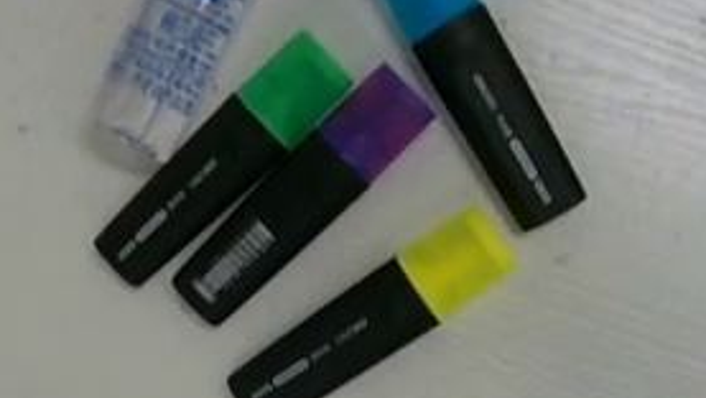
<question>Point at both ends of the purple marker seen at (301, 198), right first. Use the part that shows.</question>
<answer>(414, 87) and (191, 306)</answer>
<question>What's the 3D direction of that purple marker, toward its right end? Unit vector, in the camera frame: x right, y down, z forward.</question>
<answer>(0.72, -0.69, -0.06)</answer>
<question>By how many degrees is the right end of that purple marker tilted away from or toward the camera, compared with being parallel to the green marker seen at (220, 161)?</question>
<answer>0°</answer>
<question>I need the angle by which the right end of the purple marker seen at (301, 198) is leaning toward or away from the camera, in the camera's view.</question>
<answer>toward by 5°</answer>
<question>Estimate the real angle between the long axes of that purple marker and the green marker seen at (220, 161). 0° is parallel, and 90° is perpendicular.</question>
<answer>1°</answer>
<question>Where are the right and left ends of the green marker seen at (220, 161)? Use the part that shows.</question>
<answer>(330, 56) and (113, 266)</answer>
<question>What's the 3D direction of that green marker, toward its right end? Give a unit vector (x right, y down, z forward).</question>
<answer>(0.73, -0.68, -0.05)</answer>
